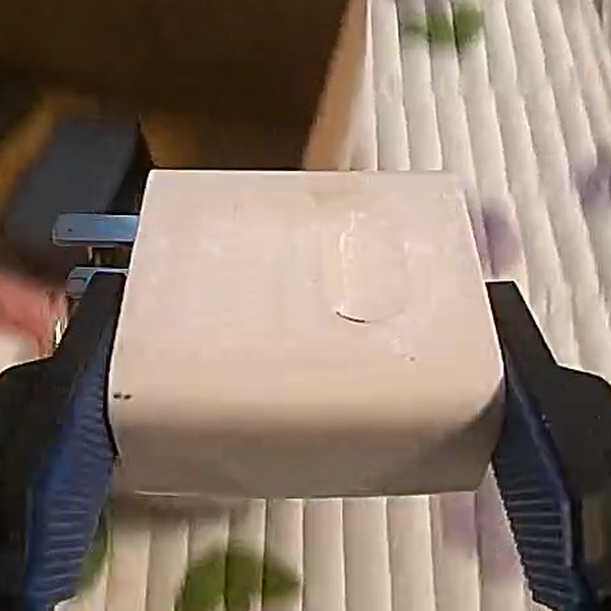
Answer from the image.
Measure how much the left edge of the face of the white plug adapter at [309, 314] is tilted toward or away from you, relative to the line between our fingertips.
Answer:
0°
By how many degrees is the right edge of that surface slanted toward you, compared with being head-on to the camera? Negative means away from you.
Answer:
-1
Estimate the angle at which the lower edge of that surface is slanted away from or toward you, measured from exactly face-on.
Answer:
36° toward me
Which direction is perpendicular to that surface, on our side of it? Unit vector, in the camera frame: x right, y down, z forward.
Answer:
x=0.01, y=-0.60, z=-0.80
